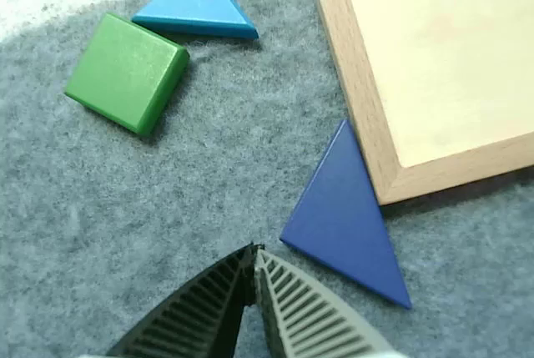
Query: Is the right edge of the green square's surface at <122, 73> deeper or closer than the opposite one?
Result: closer
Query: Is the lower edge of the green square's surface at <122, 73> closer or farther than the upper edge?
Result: closer
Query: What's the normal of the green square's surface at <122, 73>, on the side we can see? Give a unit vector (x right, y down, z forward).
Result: x=-0.14, y=-0.10, z=-0.99
